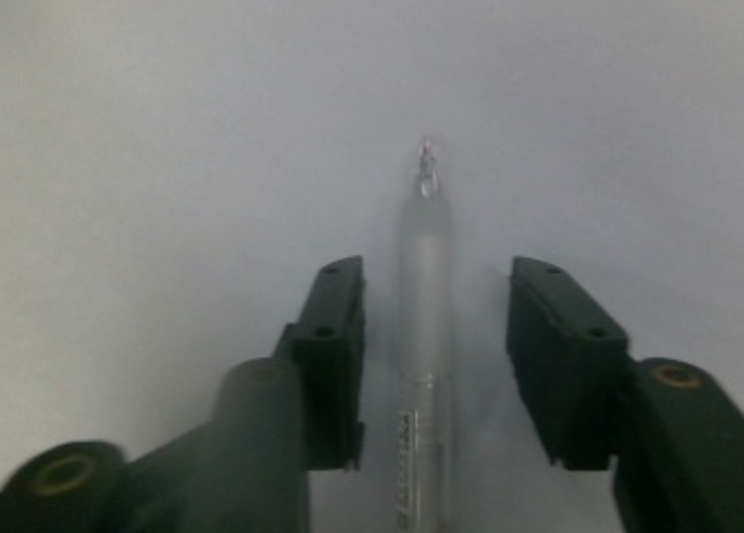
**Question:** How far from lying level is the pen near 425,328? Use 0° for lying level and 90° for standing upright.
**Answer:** 1 deg

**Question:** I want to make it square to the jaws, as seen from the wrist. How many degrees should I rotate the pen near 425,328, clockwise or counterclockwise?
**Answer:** turn it 1 deg CCW

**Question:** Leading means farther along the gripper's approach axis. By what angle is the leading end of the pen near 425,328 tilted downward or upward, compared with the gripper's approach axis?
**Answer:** 62 deg up

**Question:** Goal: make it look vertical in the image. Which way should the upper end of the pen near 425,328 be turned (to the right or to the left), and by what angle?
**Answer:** 0 deg

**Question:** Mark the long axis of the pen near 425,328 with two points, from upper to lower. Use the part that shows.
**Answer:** 425,143 and 425,532

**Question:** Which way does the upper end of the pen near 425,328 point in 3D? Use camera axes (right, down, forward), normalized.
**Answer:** x=0.02, y=-0.99, z=0.17

